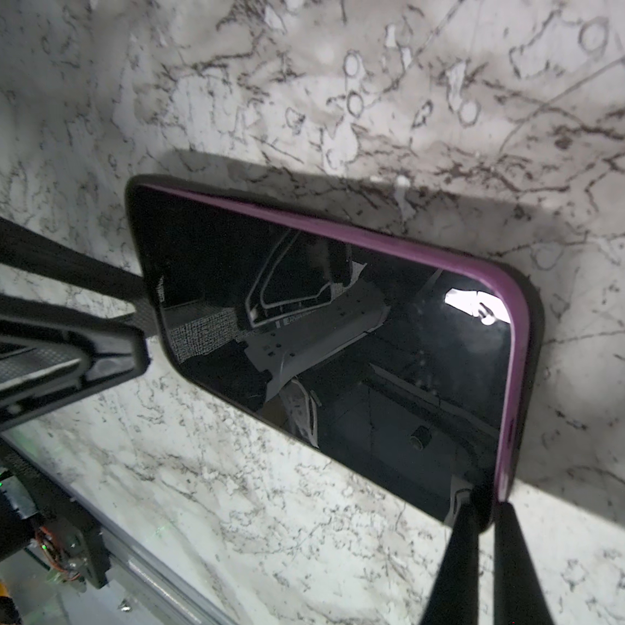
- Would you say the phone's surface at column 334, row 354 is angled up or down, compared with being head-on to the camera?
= down
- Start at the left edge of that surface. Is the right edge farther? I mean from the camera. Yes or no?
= no
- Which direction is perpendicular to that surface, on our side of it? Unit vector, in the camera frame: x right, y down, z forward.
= x=-0.73, y=0.28, z=-0.62
